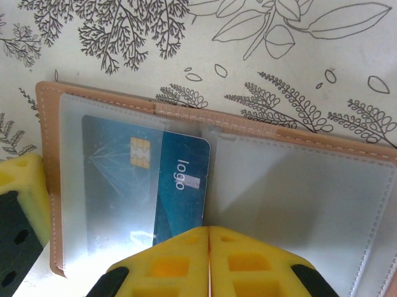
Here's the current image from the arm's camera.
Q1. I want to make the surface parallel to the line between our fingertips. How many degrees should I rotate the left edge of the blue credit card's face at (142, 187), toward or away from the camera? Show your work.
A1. Normal (right, down, forward): [-0.35, 0.24, -0.91]
Line between the fingertips: [1.00, -0.02, -0.03]
Result: Turn it 19° toward the camera.

